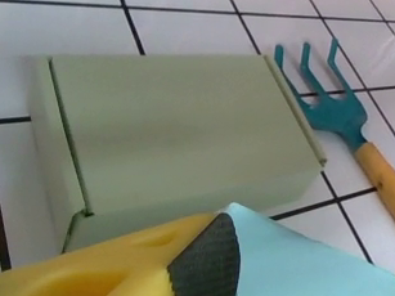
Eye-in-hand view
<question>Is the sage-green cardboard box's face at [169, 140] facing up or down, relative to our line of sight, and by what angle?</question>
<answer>up by 36 degrees</answer>
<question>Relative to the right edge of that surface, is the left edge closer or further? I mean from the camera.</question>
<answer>closer</answer>
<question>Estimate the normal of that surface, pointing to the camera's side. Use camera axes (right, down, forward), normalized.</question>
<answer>(0.31, -0.56, -0.77)</answer>
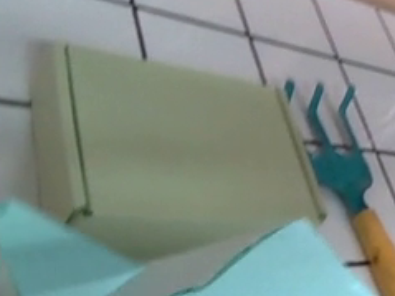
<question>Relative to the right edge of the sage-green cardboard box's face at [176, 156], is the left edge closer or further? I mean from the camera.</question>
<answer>closer</answer>
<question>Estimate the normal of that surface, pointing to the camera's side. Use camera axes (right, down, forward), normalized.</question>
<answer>(0.49, -0.53, -0.69)</answer>
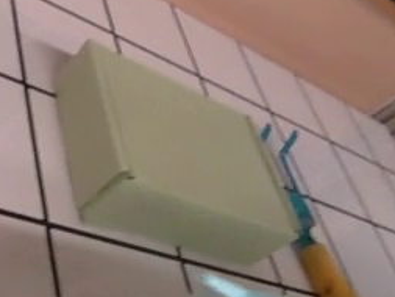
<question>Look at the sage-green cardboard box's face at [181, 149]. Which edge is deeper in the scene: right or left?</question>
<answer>the right edge</answer>
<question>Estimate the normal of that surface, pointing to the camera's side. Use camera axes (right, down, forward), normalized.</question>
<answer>(0.71, -0.55, -0.45)</answer>
